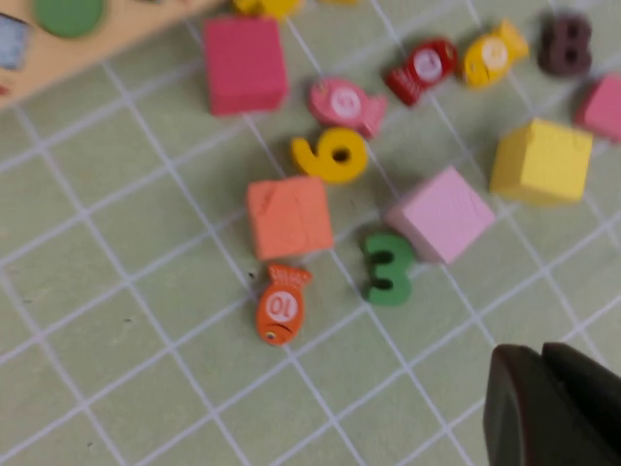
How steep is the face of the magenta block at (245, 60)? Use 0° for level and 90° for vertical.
3°.
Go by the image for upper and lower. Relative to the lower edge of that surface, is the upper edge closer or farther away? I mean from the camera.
Farther away.
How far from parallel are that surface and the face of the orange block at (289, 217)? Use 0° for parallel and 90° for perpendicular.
2°.
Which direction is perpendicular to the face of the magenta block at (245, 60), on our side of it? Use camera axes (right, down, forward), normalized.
x=0.12, y=-0.17, z=-0.98
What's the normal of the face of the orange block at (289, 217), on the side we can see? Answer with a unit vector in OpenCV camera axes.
x=0.15, y=-0.14, z=-0.98
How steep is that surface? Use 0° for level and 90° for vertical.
1°.
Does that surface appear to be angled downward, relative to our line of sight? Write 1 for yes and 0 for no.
0
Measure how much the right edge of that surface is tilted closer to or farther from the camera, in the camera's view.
7° farther from the camera.
